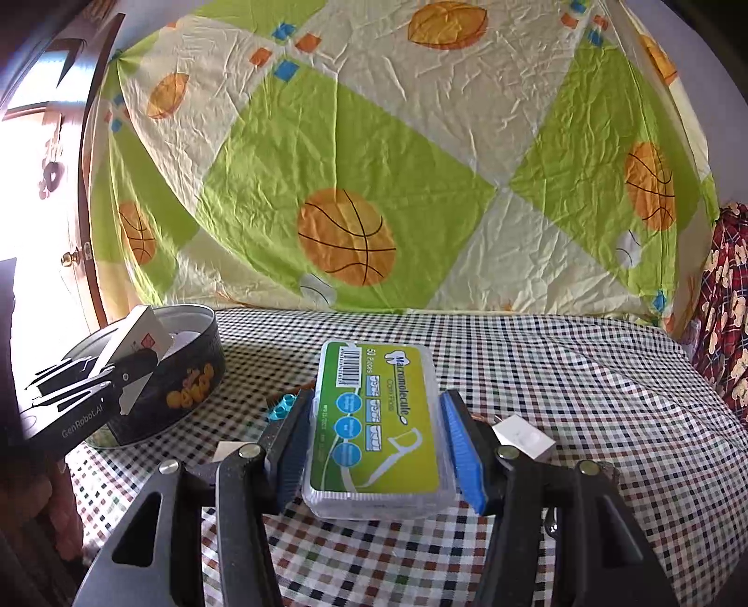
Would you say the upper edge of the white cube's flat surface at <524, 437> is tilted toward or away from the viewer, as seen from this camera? away from the viewer
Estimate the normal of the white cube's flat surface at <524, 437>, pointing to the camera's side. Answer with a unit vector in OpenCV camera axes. [-0.06, -0.96, -0.29]
